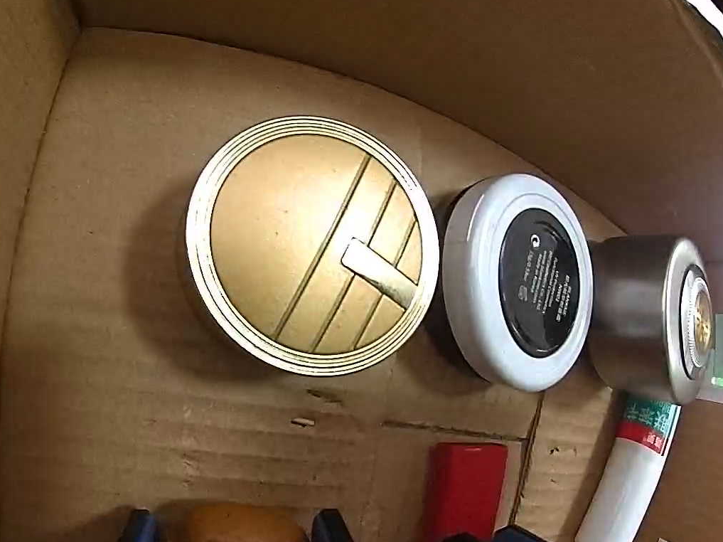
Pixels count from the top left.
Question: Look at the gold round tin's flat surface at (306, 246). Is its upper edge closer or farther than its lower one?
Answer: Farther.

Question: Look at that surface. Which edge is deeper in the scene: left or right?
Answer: Right.

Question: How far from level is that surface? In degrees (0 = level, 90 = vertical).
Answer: 2 deg.

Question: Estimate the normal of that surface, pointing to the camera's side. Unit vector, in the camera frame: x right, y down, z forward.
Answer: x=0.44, y=-0.08, z=-0.89

